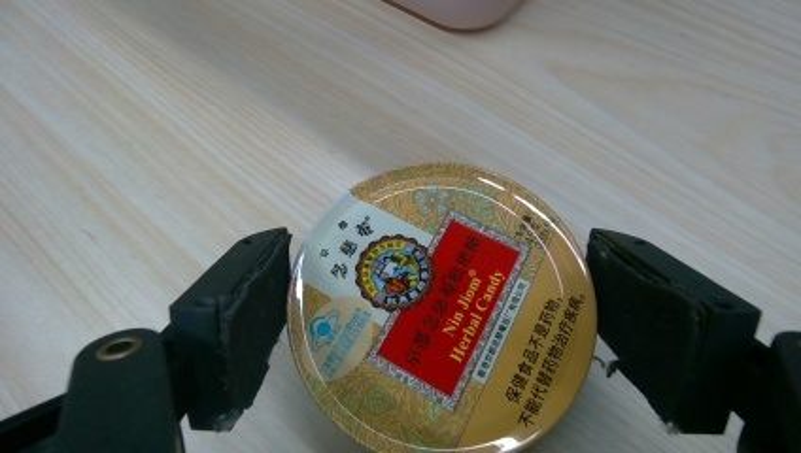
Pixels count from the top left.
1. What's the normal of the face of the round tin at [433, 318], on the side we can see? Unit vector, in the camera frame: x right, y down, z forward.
(-0.06, -0.39, -0.92)
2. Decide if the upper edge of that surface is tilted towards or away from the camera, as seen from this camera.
away
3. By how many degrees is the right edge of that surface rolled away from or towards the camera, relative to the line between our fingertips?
towards by 4°
